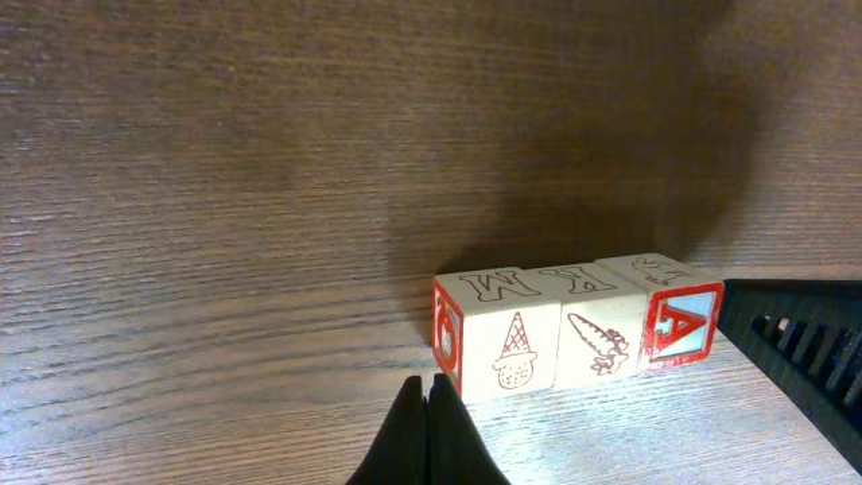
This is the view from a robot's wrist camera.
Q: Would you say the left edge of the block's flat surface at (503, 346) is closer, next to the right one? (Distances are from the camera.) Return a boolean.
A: True
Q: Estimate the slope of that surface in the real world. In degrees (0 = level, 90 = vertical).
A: 2°
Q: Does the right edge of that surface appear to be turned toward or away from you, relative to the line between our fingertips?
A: Away
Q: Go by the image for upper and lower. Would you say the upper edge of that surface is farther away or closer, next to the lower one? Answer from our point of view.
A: Closer
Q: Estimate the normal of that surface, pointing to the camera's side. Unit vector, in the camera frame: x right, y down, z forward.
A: x=0.23, y=0.28, z=-0.93
